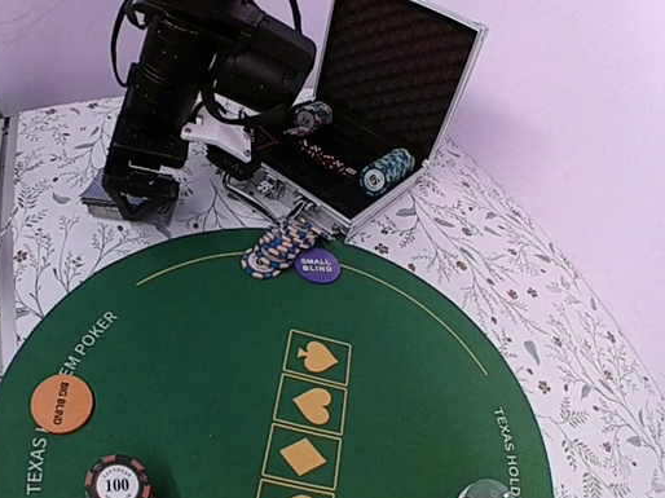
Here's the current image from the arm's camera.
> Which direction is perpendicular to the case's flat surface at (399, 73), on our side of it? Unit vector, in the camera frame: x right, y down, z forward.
(-0.59, 0.51, -0.62)
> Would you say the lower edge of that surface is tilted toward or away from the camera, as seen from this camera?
away
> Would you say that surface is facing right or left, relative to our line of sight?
left
